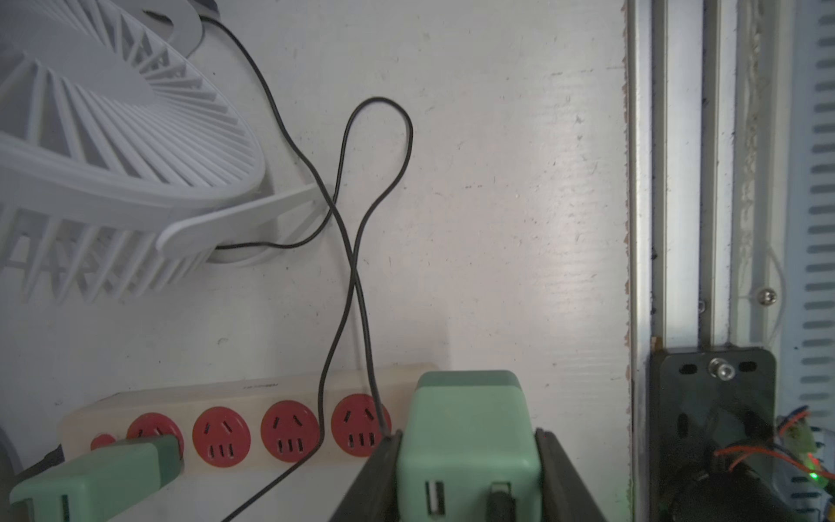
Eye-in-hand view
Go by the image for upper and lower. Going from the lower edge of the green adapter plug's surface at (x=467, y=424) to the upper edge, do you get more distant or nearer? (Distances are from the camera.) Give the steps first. Normal (right, down, forward): (-0.04, -0.98, -0.17)
Result: More distant
